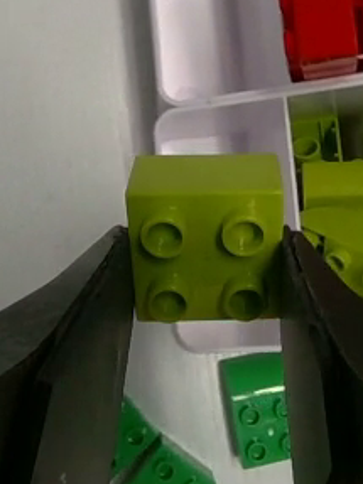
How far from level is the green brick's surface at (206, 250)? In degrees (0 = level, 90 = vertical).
25°.
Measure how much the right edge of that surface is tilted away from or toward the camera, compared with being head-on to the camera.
Toward by 1°.
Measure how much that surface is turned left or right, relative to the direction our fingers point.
Right by 2°.
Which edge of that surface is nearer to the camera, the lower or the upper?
Upper.
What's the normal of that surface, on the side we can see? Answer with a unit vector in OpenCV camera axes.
[-0.06, 0.40, -0.91]
